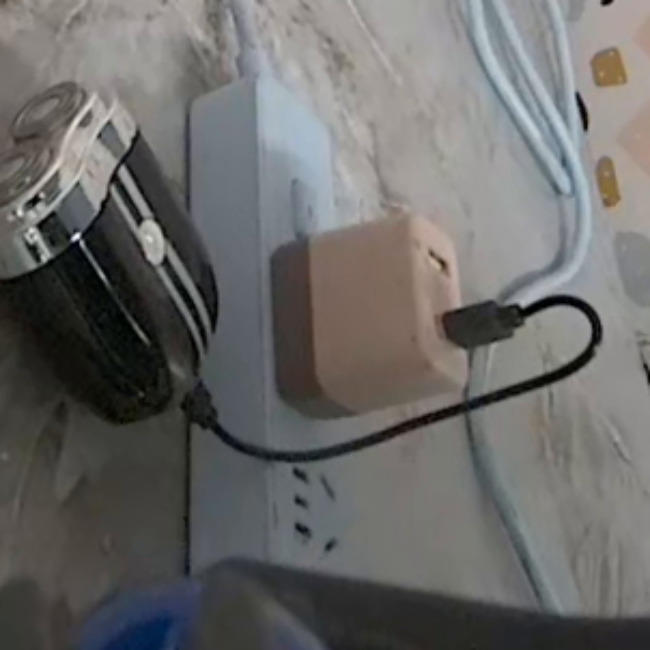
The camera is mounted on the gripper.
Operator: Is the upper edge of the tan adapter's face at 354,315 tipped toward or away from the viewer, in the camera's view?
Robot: away from the viewer
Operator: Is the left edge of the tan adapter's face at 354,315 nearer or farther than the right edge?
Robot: farther
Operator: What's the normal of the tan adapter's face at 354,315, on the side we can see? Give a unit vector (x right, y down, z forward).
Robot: x=-0.48, y=-0.25, z=-0.84
